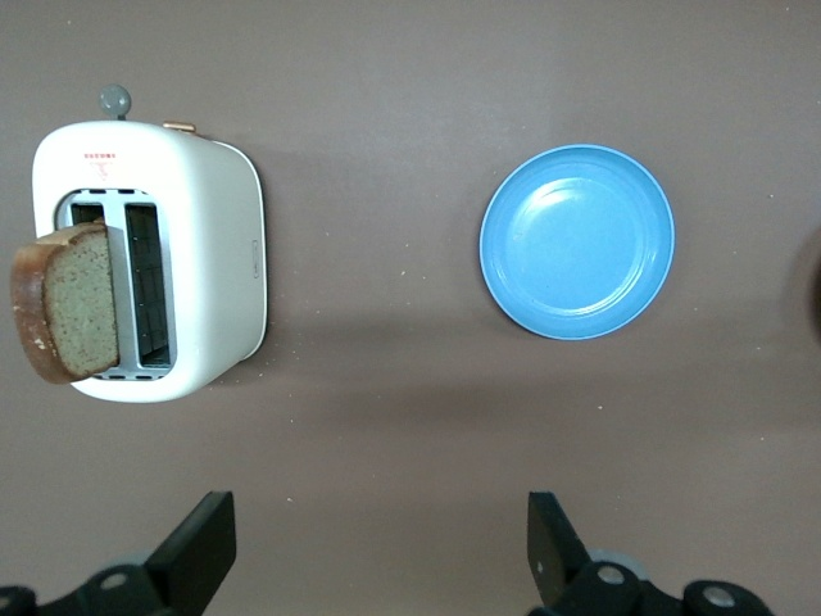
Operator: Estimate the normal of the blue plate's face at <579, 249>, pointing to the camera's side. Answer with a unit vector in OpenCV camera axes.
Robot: [-0.04, 0.18, -0.98]
